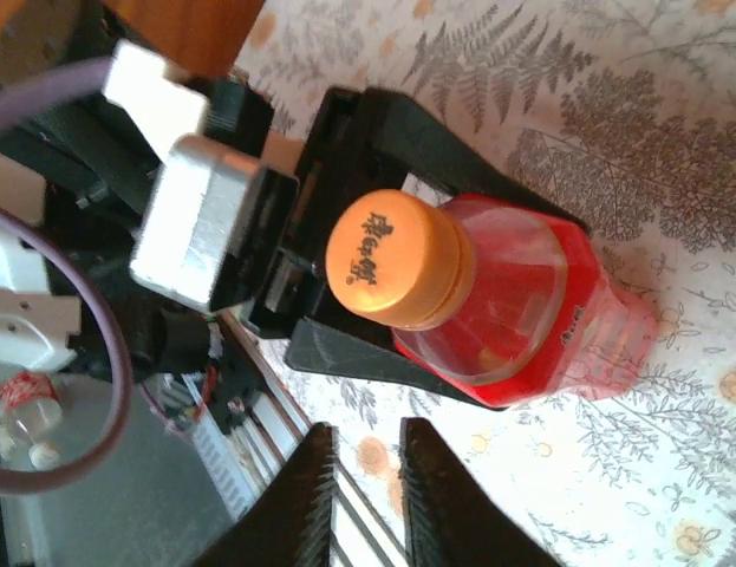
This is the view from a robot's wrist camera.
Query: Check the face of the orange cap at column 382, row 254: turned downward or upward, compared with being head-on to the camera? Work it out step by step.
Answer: Normal (right, down, forward): [-0.50, -0.12, -0.86]
Result: Upward.
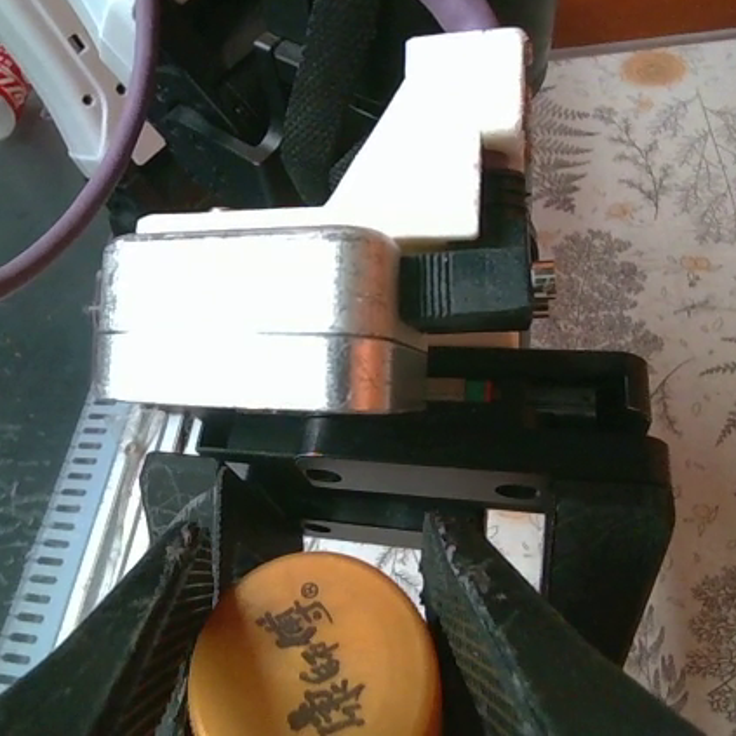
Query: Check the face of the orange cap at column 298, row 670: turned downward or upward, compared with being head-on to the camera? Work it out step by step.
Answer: Normal (right, down, forward): [-0.11, -0.66, -0.74]
Result: Upward.
